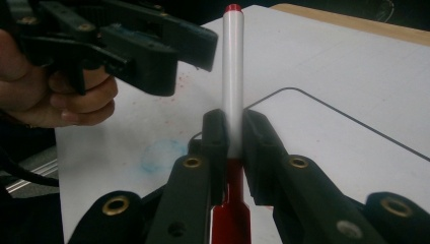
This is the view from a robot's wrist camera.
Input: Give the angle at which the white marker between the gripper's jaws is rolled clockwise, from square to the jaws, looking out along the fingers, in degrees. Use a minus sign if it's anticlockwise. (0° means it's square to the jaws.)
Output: 1
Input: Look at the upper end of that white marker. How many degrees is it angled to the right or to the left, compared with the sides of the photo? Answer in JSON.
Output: {"direction": "none", "degrees": 0}
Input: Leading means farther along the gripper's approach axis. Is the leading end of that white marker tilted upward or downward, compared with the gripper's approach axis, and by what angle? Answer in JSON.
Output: {"direction": "up", "degrees": 60}
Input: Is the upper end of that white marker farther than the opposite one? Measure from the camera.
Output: Yep
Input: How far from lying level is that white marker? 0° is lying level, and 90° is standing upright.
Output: 36°
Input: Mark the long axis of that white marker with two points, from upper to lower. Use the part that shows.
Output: (233, 4) and (234, 158)
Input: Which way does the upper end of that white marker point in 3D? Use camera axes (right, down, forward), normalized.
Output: (0.01, -0.98, 0.20)
